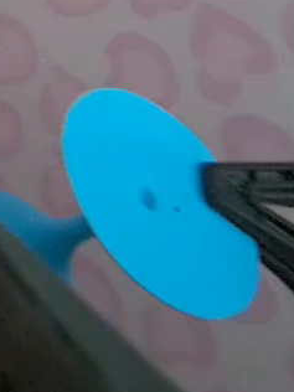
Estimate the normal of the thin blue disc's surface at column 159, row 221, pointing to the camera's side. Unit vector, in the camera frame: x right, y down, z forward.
(0.67, -0.37, -0.64)
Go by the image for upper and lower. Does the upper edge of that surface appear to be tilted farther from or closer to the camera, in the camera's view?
Farther from the camera
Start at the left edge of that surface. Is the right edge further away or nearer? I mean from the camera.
Further away
